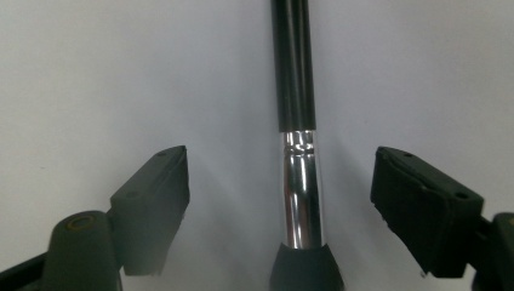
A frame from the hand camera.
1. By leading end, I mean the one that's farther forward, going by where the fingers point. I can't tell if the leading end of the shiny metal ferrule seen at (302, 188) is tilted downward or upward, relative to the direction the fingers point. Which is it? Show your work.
Ends: upper (298, 131); lower (306, 249)
Axis, lower to upper (right, down, forward): (-0.07, -1.00, 0.00)
Fingers: (-0.01, -0.31, 0.95)
Result: Upward.
